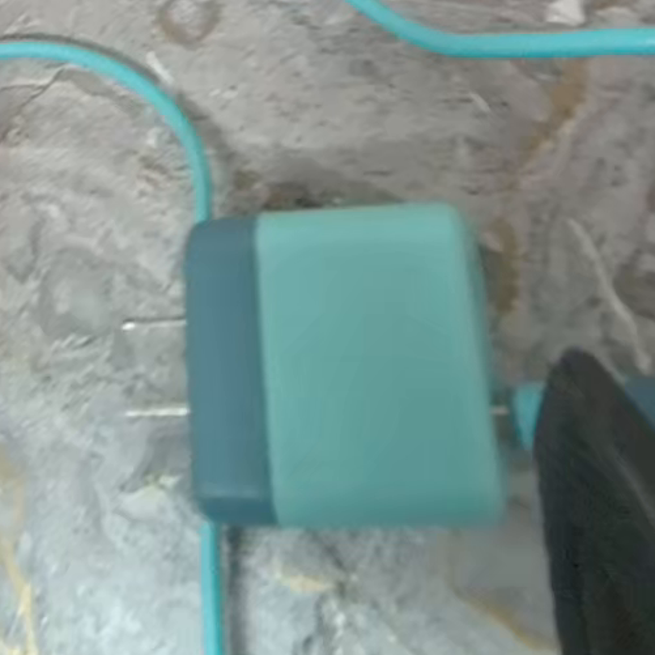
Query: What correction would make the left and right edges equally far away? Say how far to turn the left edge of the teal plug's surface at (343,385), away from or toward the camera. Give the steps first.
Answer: Normal (right, down, forward): x=-0.24, y=0.08, z=-0.97
Result: turn it 13 degrees toward the camera
